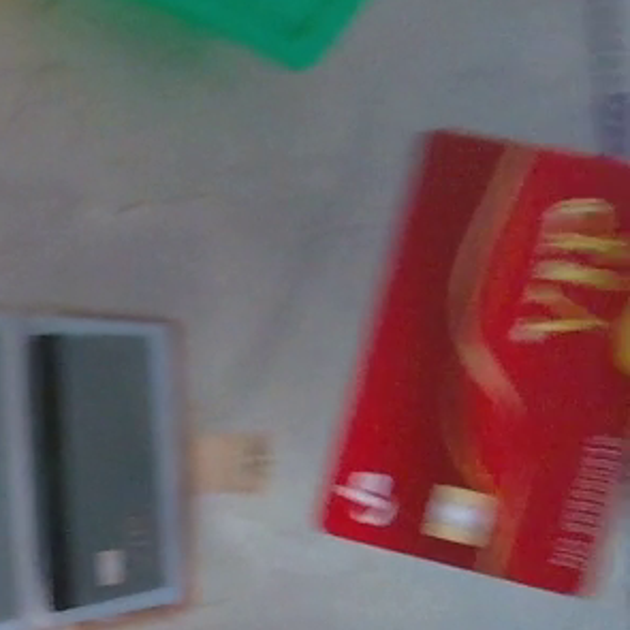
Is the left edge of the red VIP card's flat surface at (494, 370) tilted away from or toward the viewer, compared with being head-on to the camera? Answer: toward
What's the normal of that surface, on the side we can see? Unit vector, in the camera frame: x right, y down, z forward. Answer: (0.18, -0.08, -0.98)
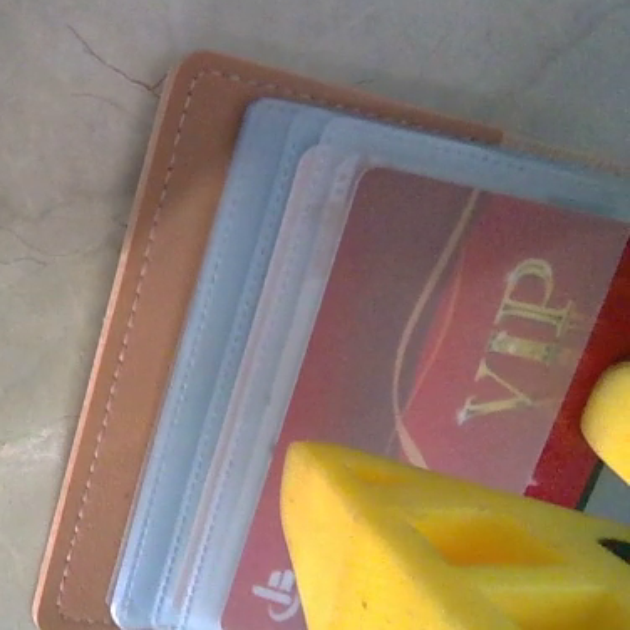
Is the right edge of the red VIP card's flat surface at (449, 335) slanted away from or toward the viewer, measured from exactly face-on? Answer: away
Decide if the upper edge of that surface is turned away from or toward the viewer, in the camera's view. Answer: toward
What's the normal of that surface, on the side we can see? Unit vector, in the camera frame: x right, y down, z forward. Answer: (0.39, 0.28, -0.88)
